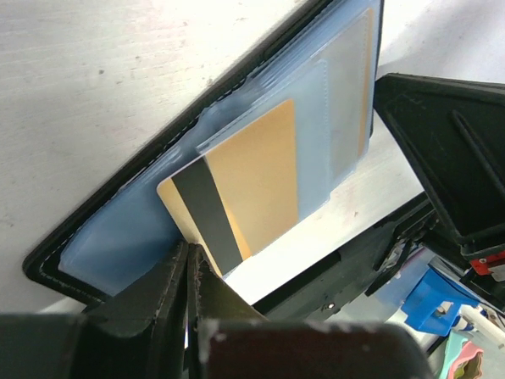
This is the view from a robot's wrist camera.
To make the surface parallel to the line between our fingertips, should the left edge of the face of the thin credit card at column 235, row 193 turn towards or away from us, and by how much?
Turn it away from us by 36°

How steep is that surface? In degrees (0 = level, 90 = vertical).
3°

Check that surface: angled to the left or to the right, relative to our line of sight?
Right

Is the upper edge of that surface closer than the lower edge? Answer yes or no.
Yes

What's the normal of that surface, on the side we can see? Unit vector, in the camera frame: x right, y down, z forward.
[0.65, 0.52, -0.55]

